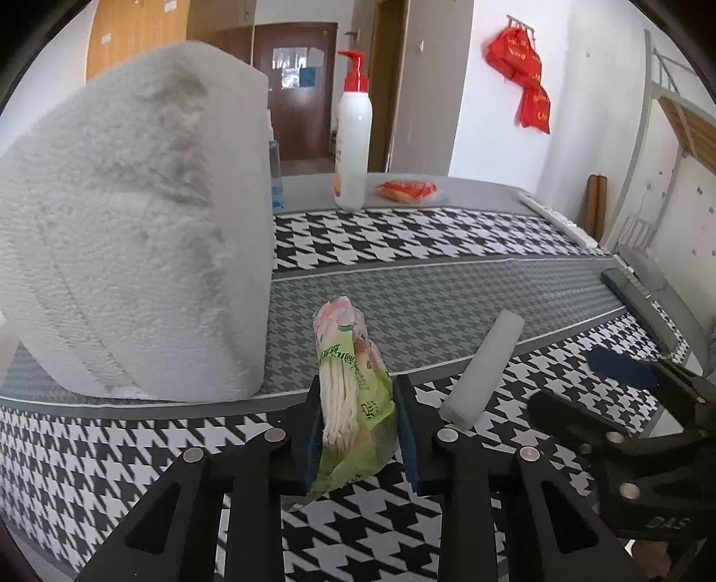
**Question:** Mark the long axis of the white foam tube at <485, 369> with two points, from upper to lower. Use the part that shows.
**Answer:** <513, 312> and <452, 425>

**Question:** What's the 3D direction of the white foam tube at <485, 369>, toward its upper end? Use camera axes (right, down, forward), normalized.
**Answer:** (0.65, -0.49, 0.59)

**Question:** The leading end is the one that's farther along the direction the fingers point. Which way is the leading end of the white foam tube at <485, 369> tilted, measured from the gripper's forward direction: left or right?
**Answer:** Right

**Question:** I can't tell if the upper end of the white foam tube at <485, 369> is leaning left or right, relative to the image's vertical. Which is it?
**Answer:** Right

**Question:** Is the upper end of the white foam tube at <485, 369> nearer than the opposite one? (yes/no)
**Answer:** No

